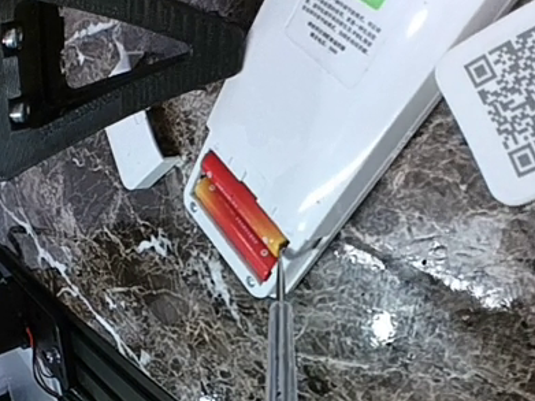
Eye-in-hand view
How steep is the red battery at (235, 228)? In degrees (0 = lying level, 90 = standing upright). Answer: 2°
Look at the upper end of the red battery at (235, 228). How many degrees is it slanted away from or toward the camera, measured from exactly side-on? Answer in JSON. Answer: {"direction": "away", "degrees": 24}
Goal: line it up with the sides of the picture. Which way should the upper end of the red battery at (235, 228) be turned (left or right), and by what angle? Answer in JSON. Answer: {"turn": "right", "degrees": 39}
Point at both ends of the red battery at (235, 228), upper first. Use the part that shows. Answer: (197, 182) and (272, 274)
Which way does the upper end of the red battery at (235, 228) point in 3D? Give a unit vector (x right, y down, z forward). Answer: (-0.59, -0.70, 0.40)
